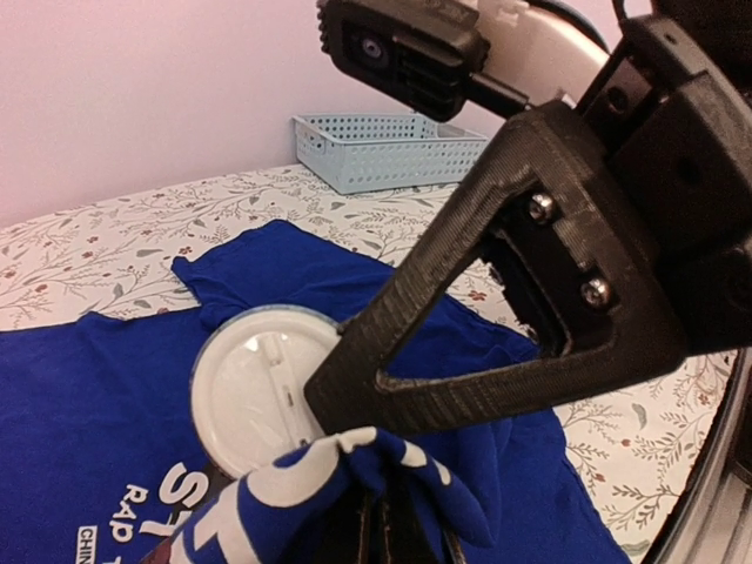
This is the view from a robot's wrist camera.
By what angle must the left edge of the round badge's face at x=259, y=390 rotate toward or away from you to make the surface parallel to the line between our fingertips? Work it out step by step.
Normal (right, down, forward): (0.03, -0.26, -0.97)
Line between the fingertips: (1.00, 0.00, 0.00)
Result: turn it away from me by 1°
